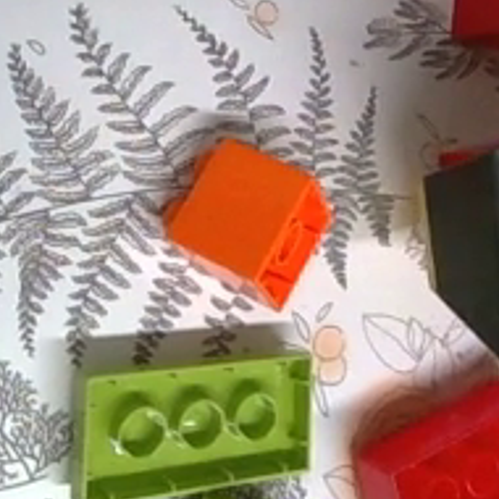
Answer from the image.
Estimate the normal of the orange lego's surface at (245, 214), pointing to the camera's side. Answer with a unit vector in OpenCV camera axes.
[-0.23, -0.27, -0.93]

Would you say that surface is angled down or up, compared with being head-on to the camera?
Up

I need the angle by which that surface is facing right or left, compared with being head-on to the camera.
Left by 14°

